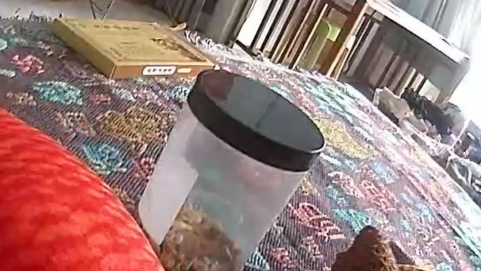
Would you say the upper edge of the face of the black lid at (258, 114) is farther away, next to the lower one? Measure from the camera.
yes
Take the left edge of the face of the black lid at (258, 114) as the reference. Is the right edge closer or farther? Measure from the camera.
farther
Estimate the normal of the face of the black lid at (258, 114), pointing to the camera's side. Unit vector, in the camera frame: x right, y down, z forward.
[0.45, -0.79, -0.42]
